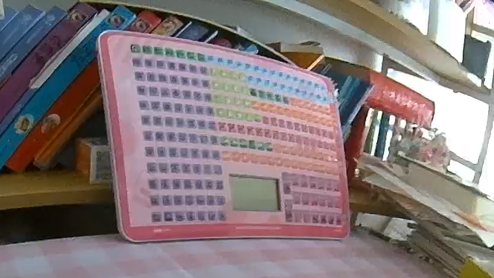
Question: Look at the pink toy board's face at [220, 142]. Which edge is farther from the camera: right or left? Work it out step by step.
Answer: Normal (right, down, forward): [0.62, -0.20, -0.75]
Result: right

